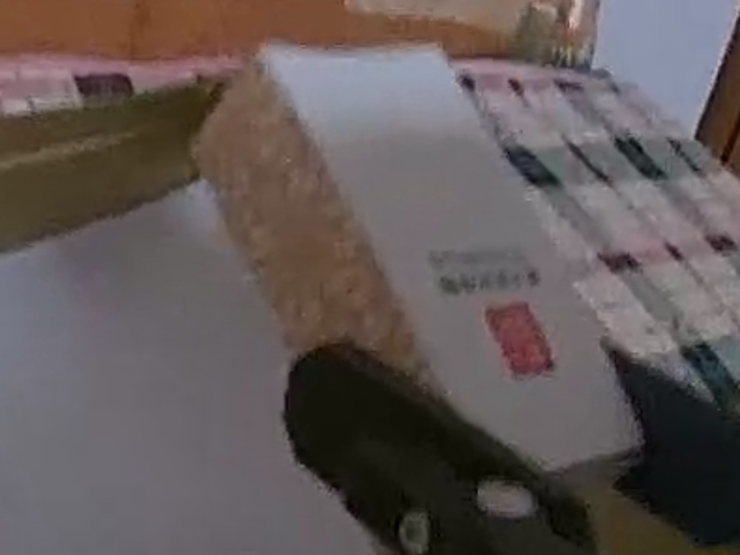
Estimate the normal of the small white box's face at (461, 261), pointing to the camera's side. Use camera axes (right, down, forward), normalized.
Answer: x=0.51, y=-0.56, z=-0.65
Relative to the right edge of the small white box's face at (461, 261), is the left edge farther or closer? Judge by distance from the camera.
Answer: Closer.
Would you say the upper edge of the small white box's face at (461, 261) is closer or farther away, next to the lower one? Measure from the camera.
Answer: Farther away.
